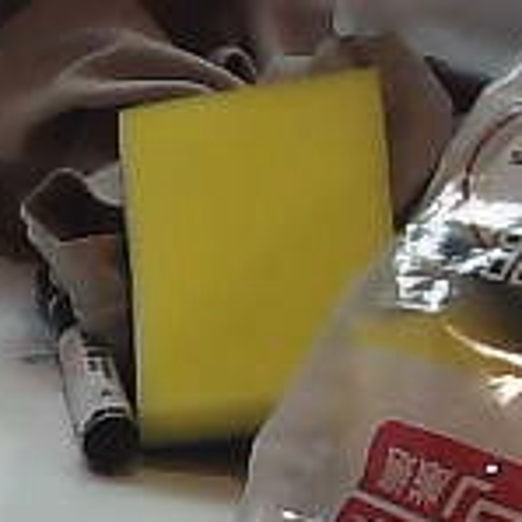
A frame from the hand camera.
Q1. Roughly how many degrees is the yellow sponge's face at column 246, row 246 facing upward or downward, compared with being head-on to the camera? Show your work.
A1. Normal (right, down, forward): x=-0.02, y=-0.47, z=-0.88
Result: up by 28°

